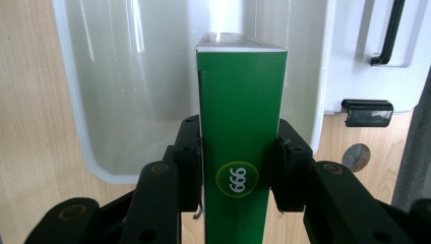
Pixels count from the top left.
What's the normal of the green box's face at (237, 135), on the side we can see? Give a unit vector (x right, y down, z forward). [0.07, 0.33, -0.94]
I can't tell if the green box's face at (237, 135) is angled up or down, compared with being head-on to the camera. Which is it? Down
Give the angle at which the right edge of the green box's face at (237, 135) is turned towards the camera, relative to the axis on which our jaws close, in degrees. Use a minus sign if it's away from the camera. -3
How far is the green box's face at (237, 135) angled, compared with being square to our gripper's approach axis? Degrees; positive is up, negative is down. -1
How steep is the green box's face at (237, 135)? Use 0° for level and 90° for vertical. 6°
